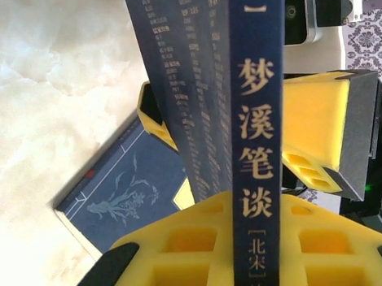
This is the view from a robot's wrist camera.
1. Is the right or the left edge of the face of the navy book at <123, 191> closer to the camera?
left
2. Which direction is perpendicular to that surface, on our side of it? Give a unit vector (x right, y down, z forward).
[0.78, 0.00, -0.62]
